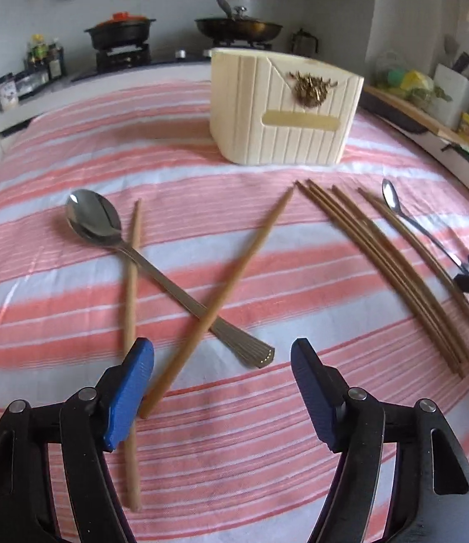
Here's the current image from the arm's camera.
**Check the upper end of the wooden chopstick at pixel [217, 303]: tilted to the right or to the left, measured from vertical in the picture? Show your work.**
Ends: upper [292, 187]; lower [141, 417]
Result: Right.

